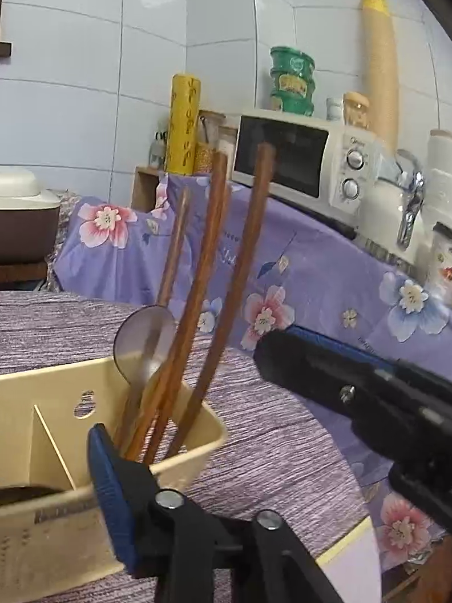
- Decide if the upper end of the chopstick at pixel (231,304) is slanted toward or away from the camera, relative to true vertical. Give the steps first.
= Ends: upper (267,143); lower (168,459)
Axis, lower to upper (right, down, forward): [0.33, -0.94, -0.12]
Up: [0.30, -0.89, -0.35]
Result: Away from the camera
